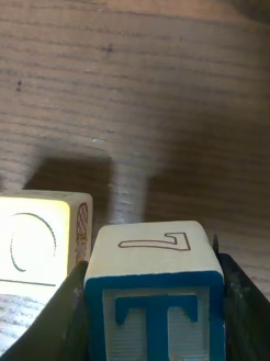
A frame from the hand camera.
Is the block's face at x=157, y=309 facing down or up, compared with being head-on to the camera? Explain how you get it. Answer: Normal (right, down, forward): x=-0.01, y=0.11, z=-0.99
Result: down
